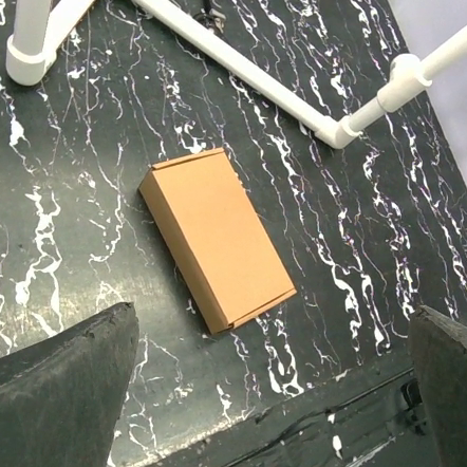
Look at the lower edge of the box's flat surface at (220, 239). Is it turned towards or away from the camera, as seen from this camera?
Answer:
towards
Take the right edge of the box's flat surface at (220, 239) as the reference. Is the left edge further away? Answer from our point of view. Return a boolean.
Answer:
false
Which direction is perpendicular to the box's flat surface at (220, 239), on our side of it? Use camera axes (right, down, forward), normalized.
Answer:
x=0.43, y=-0.34, z=-0.84
